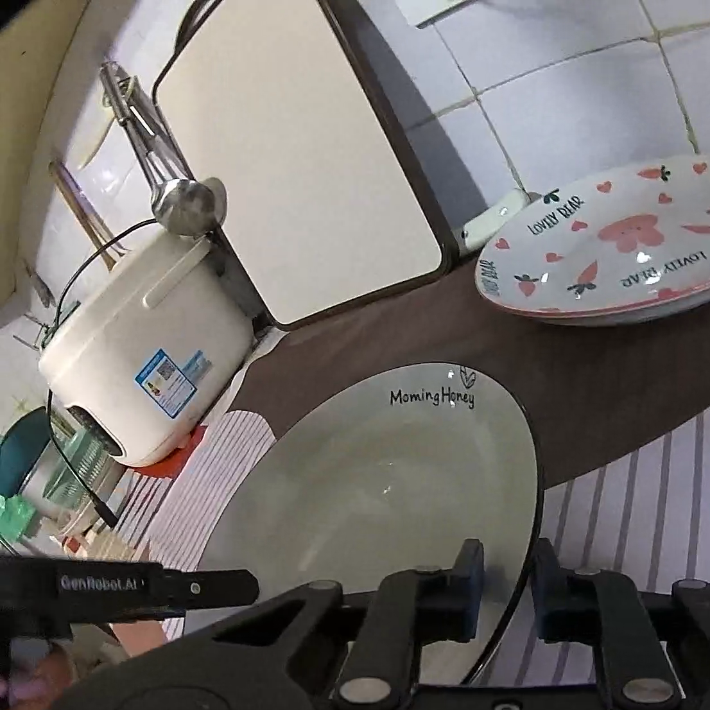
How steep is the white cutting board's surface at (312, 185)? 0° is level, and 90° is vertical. 81 degrees
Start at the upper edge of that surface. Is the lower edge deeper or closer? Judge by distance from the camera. deeper
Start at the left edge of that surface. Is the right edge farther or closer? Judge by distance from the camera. closer
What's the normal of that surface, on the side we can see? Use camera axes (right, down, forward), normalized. [-0.55, 0.57, -0.61]
